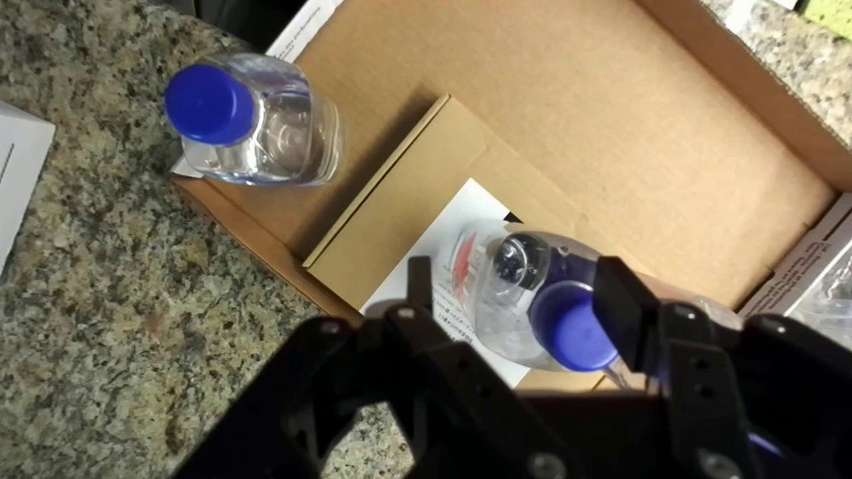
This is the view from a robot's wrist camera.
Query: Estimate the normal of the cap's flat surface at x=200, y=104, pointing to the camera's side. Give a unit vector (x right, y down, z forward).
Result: (0.10, 0.12, -0.99)
